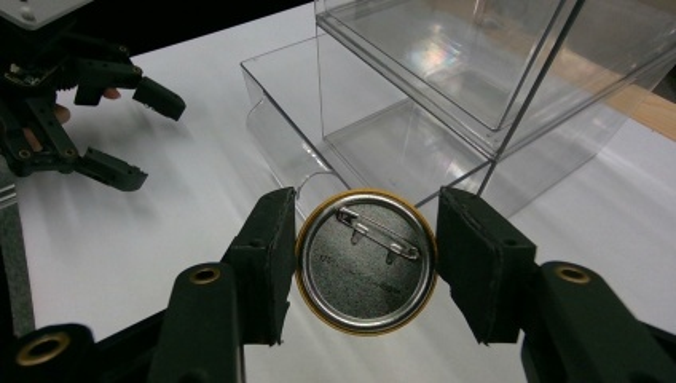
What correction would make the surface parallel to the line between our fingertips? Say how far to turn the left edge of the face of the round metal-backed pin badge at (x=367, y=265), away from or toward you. turn it 4° toward me
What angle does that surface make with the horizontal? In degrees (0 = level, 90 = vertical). 10°
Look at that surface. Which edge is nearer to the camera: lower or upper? the lower edge
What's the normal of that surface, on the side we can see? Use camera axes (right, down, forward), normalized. x=-0.07, y=-0.48, z=-0.88
